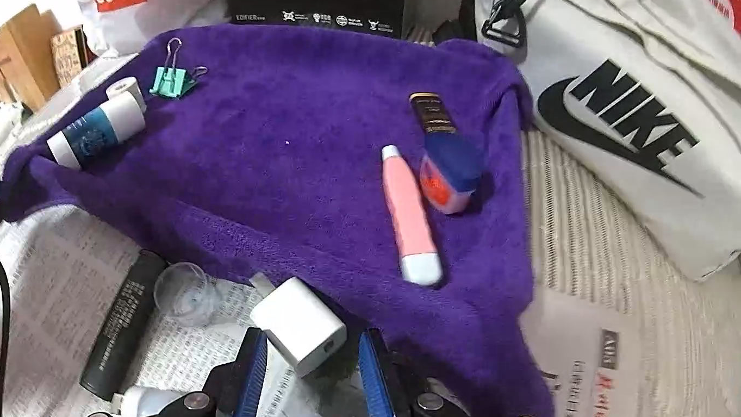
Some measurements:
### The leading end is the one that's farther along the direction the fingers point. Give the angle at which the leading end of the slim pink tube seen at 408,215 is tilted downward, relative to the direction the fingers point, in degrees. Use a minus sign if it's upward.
-44

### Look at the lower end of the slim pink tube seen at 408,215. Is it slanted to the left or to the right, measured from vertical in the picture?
right

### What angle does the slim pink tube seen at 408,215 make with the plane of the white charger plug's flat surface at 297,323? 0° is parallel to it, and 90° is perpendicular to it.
6°

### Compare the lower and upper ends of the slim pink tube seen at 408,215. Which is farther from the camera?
upper

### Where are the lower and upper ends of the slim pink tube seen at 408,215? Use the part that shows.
426,286 and 388,145

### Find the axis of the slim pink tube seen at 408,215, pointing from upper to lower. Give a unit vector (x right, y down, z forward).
(0.15, 0.78, -0.61)

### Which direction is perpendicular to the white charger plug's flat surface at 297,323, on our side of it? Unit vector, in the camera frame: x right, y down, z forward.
(0.02, -0.54, -0.84)

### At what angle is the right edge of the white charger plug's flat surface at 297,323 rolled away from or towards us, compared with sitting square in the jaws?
8° towards

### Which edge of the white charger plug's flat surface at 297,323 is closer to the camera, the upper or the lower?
lower

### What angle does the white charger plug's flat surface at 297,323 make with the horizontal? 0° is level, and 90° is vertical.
7°

